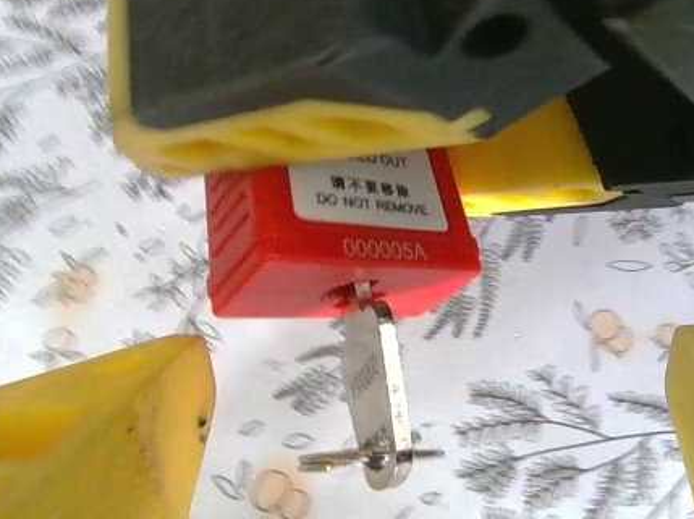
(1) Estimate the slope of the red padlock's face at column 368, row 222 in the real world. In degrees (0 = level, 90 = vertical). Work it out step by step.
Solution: Normal (right, down, forward): [0.47, -0.38, -0.80]
Up: [0.08, -0.32, -0.95]
Result: 25 degrees
